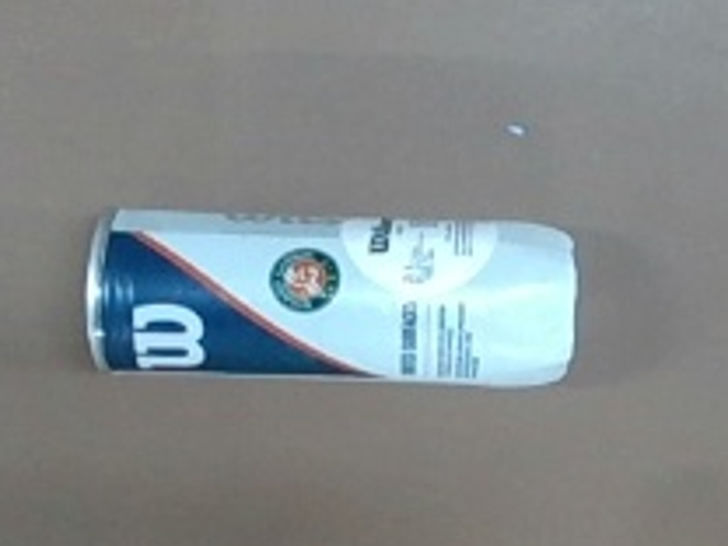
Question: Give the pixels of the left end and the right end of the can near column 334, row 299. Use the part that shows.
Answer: column 88, row 292 and column 575, row 306

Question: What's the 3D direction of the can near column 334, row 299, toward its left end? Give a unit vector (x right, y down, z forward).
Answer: (-1.00, -0.03, 0.03)

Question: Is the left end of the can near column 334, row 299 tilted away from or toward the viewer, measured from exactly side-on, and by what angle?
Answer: away from the viewer by 3°

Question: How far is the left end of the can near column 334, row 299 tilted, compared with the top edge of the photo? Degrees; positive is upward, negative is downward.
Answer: 2

